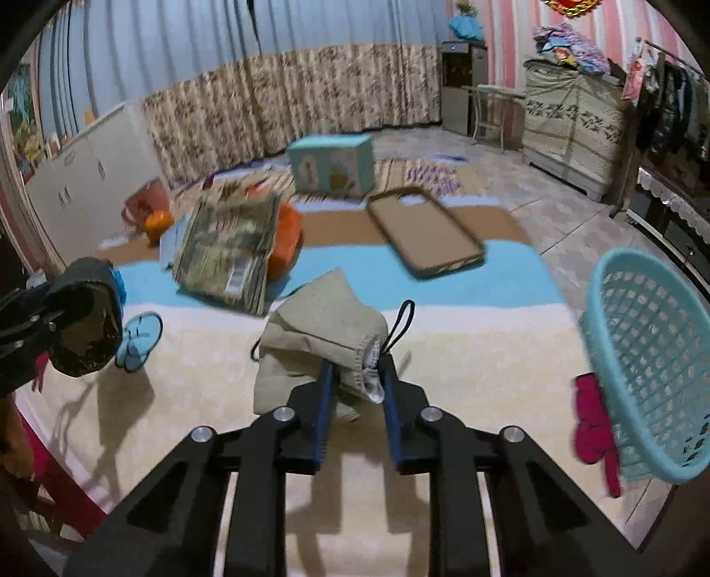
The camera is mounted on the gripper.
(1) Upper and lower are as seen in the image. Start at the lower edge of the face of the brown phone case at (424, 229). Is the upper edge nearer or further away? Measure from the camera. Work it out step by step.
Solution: Normal (right, down, forward): (-0.12, -0.72, -0.69)
Result: Further away
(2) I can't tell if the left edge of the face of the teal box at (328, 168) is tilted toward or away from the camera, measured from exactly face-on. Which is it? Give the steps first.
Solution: Normal (right, down, forward): (-0.47, 0.62, -0.63)
Result: Away
